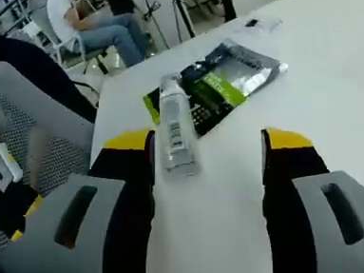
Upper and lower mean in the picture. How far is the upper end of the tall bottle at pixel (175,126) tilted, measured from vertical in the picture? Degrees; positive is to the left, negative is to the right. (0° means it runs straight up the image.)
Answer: 5
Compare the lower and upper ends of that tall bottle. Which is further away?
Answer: Upper
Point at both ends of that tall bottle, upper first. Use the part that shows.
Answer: (171,75) and (181,176)
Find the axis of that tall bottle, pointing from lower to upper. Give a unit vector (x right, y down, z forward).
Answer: x=-0.09, y=-0.78, z=0.62
